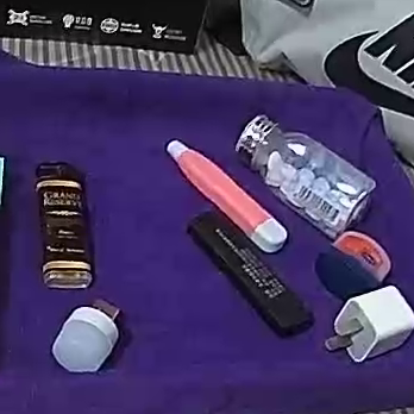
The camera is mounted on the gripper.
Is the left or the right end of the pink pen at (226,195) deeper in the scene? left
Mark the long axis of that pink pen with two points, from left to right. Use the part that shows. (169,143) and (281,248)
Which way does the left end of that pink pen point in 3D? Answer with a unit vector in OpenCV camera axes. (-0.66, -0.63, 0.42)
